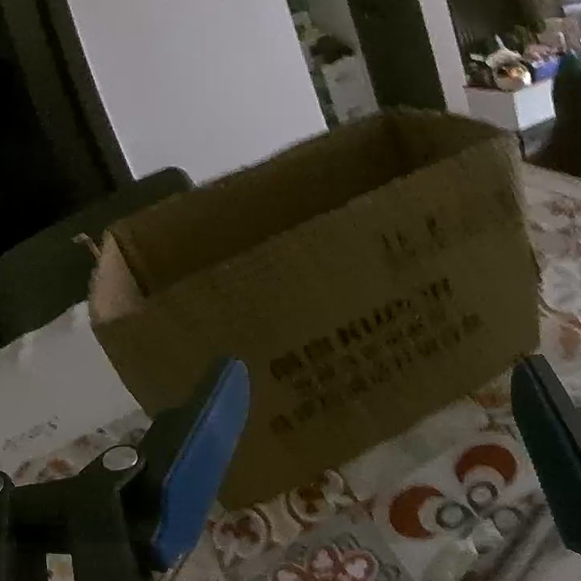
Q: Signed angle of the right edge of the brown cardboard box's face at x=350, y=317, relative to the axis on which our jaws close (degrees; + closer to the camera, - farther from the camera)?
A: -24
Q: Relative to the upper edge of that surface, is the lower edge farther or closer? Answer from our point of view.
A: farther
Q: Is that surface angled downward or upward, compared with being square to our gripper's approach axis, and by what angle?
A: 6 deg downward
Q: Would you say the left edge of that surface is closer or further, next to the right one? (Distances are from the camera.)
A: closer
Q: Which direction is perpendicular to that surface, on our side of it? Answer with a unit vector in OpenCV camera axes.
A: [0.26, 0.42, -0.87]
